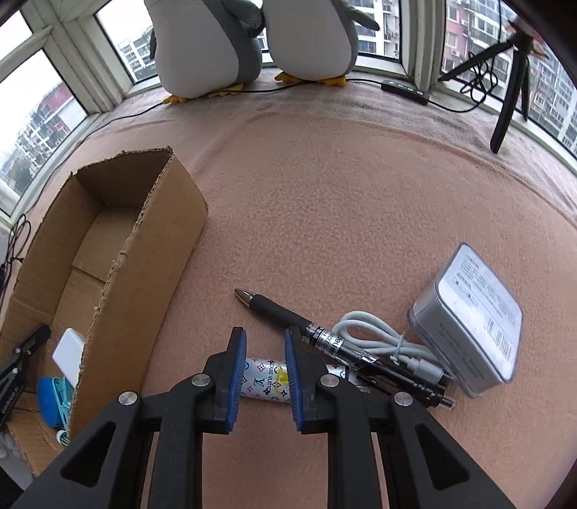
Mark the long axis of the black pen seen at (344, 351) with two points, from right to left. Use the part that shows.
(453, 407) and (235, 288)
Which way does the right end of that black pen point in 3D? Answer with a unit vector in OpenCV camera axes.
x=0.82, y=0.37, z=-0.44
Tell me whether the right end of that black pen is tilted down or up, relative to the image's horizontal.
down
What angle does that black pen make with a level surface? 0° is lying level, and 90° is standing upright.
7°
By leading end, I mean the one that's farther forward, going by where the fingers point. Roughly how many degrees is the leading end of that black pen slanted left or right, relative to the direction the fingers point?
left by 54°
